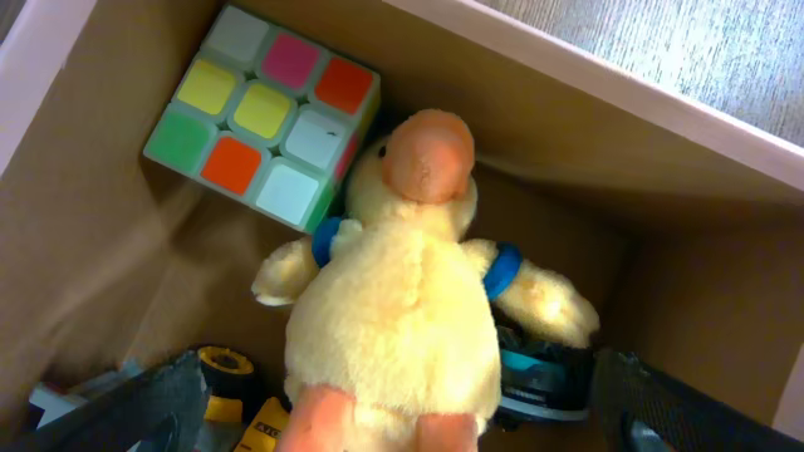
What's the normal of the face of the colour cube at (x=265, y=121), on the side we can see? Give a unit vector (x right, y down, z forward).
[0.02, -0.04, -1.00]

